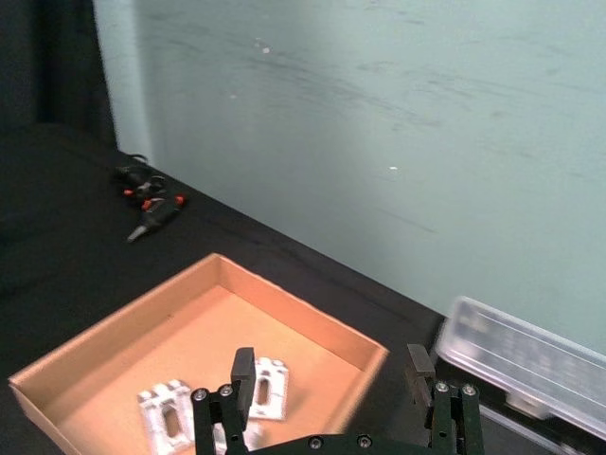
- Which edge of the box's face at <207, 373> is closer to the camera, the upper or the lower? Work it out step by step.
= Normal (right, down, forward): (0.15, -0.83, -0.54)
Result: lower
